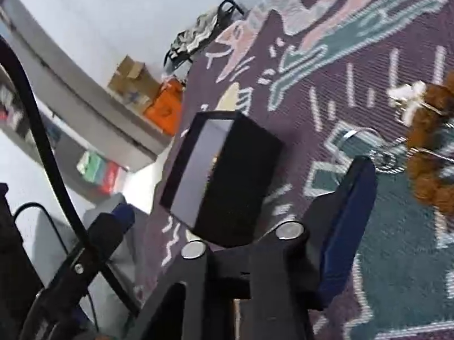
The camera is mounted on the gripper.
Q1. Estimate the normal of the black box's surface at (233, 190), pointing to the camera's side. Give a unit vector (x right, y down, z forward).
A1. x=0.47, y=0.11, z=-0.88

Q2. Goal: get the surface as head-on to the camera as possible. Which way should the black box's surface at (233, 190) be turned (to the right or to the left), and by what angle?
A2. Turn it 29° left

